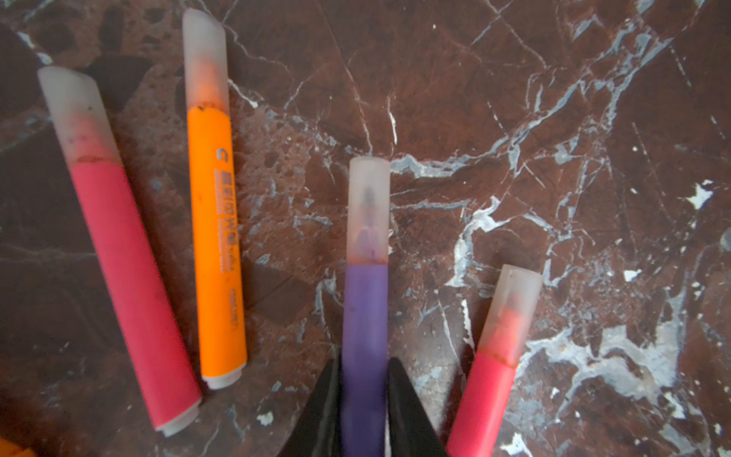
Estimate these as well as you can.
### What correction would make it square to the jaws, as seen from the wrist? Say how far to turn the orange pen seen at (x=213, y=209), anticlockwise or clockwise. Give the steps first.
Ends: upper (x=201, y=11); lower (x=225, y=387)
Axis, lower to upper (right, down, forward): [-0.10, -0.99, 0.05]
Fingers: [-0.02, -0.45, 0.89]
Result: Turn it clockwise by 6 deg

